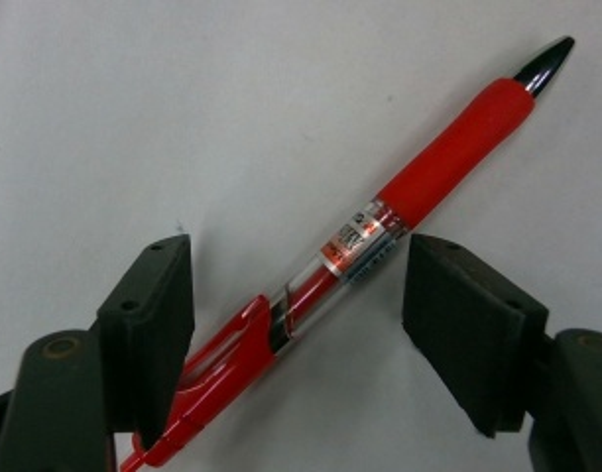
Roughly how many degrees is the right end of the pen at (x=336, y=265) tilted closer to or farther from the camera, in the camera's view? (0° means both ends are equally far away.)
5° closer
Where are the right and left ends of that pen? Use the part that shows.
(x=572, y=39) and (x=121, y=469)
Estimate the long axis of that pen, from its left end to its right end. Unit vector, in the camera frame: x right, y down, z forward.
x=0.71, y=-0.70, z=-0.06
